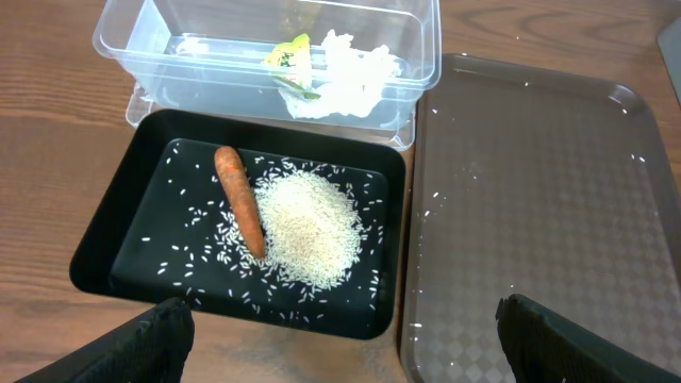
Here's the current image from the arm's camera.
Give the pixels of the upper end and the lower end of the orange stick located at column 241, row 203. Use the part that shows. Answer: column 223, row 146 and column 260, row 259
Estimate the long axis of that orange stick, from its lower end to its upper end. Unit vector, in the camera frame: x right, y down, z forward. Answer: [-0.37, -0.89, 0.27]
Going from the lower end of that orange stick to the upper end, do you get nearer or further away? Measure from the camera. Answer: Further away.
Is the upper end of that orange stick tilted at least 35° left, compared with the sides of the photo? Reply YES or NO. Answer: NO
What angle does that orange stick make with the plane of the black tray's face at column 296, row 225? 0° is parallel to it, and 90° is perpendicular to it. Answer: 6°.
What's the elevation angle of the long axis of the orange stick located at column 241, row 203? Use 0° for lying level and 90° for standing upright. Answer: 6°.
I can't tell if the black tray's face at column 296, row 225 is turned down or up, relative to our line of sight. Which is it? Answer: Up.
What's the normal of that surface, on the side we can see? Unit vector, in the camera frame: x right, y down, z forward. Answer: [0.07, -0.42, -0.90]
